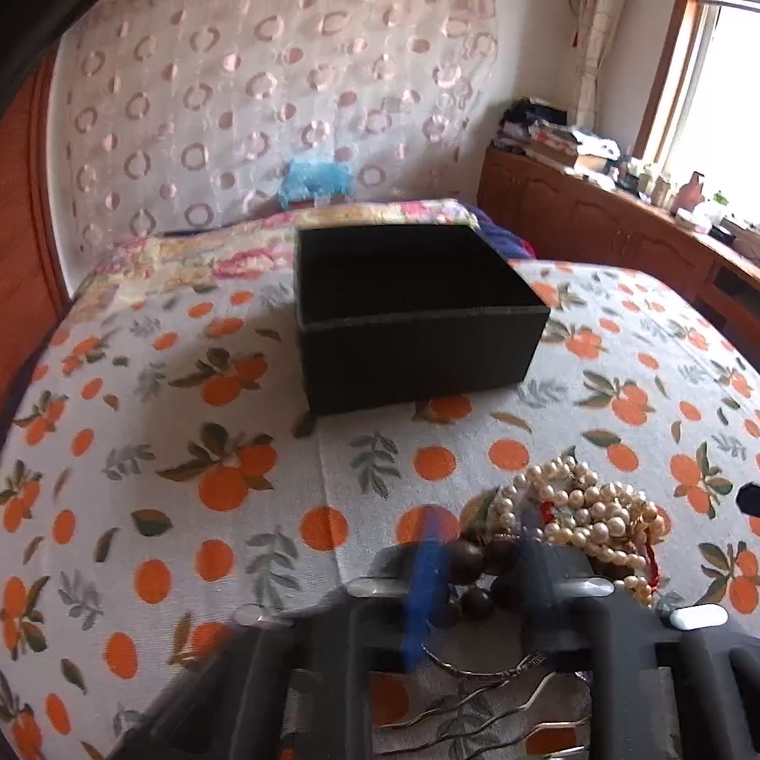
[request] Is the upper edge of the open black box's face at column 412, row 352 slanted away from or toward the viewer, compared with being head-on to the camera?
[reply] Toward the viewer.
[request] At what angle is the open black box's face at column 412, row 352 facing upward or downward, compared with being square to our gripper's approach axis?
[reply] 38° downward.
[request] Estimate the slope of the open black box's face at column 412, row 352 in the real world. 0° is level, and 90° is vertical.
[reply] 90°.
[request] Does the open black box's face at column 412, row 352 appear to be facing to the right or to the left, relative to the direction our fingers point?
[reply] To the right.
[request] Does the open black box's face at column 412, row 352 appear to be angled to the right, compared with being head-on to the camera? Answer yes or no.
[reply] Yes.
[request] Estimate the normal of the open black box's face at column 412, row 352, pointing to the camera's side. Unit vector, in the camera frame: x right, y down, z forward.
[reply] (0.22, 0.67, -0.71)
